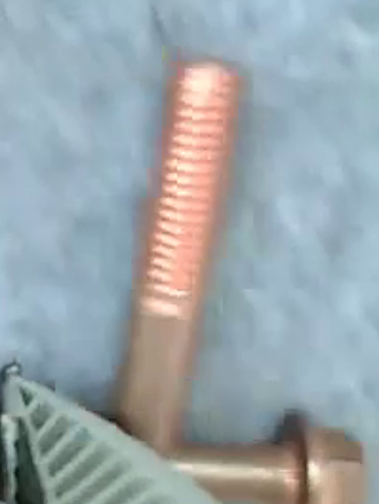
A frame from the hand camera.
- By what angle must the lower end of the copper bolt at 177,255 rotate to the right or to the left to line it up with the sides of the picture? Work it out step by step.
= Ends: lower 144,448; upper 211,61
Result: turn it right by 10°
